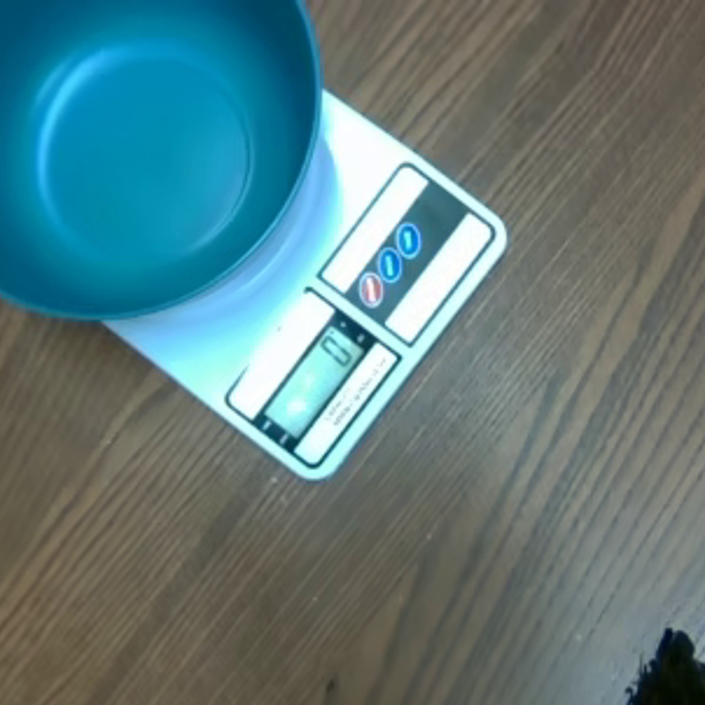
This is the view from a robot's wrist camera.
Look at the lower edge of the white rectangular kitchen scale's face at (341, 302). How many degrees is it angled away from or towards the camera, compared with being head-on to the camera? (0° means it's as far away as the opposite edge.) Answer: Towards by 7 degrees
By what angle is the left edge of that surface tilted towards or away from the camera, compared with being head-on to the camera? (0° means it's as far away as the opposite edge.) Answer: 0 degrees
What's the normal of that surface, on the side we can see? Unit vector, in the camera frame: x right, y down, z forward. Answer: [0.02, -0.06, -1.00]
